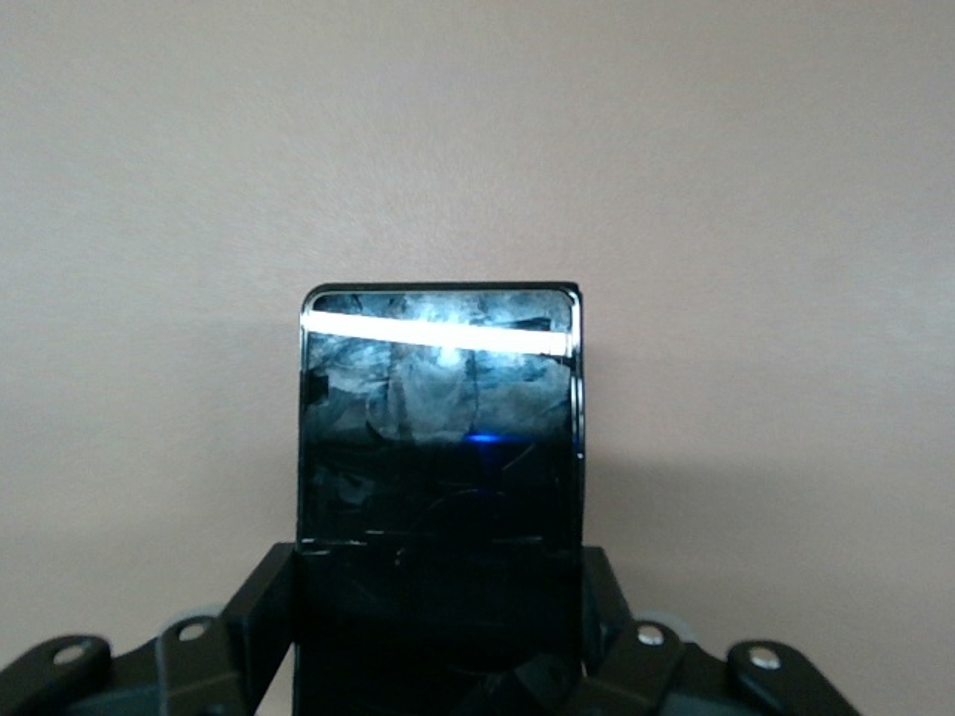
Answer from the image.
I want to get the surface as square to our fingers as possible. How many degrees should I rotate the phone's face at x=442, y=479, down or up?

turn it 10 deg down

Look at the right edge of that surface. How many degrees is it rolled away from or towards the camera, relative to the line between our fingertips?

4 deg towards

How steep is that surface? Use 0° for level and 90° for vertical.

6 deg

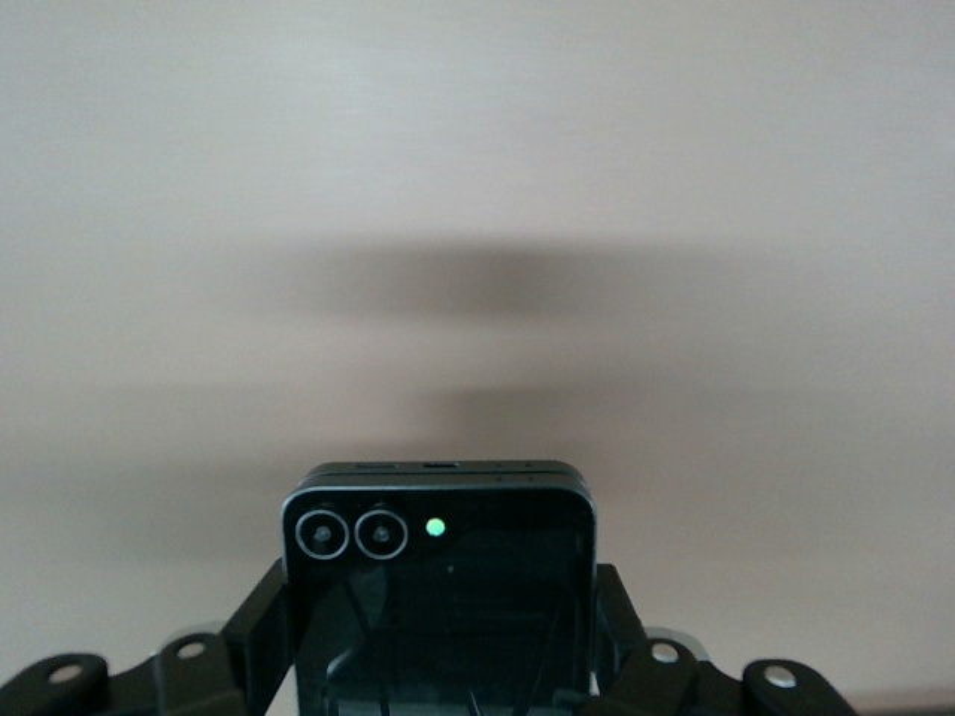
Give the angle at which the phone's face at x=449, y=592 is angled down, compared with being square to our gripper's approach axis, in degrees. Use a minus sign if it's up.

2

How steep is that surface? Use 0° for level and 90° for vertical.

11 deg

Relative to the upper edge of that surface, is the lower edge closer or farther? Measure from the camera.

farther

